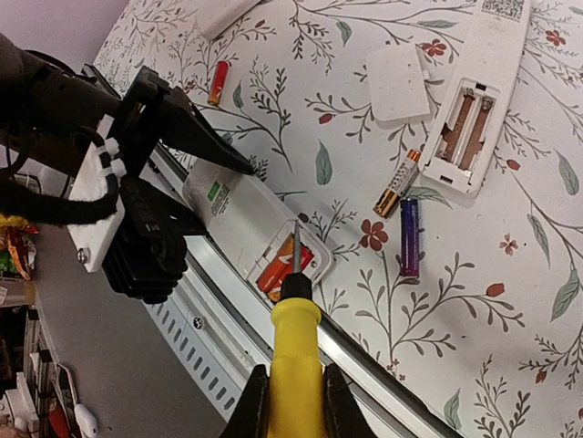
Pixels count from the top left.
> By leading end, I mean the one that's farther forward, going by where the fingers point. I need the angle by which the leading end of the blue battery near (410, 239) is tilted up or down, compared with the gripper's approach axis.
58° up
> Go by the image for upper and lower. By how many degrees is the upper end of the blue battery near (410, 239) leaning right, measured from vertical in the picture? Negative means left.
-1
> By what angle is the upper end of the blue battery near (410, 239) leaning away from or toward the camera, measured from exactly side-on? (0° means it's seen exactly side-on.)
2° away from the camera
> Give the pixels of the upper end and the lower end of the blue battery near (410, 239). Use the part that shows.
(409, 200) and (410, 279)
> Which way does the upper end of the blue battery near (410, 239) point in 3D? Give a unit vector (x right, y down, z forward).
x=0.01, y=-0.99, z=0.11
